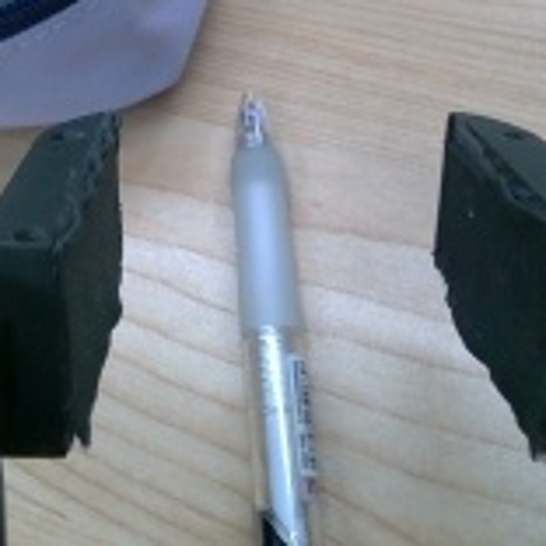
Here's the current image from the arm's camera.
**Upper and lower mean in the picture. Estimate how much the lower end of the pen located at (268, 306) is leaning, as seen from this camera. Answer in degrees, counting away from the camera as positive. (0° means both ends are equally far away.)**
-22

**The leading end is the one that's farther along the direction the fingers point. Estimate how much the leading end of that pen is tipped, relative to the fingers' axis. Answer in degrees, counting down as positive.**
-38

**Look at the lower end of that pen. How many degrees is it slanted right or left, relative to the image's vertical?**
right by 6 degrees

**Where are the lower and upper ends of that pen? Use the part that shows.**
(294, 545) and (245, 96)

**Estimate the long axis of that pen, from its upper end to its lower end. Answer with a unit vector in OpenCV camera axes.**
[0.10, 0.92, -0.38]

